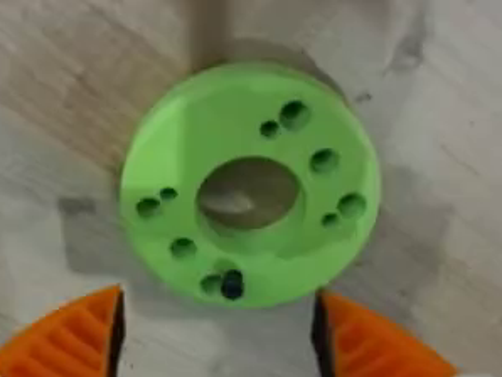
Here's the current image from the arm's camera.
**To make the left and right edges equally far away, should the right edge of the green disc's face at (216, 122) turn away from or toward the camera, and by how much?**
0°.

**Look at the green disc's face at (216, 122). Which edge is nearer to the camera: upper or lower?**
Upper.

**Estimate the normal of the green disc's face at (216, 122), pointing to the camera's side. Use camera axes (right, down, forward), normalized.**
x=0.05, y=0.49, z=-0.87

